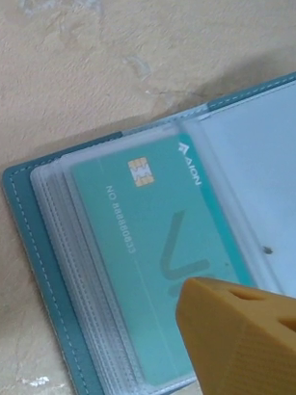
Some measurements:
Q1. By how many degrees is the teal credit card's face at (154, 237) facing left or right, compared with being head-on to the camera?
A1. Right by 28°.

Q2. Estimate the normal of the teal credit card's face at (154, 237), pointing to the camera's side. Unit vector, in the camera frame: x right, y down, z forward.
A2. (0.46, -0.09, -0.88)

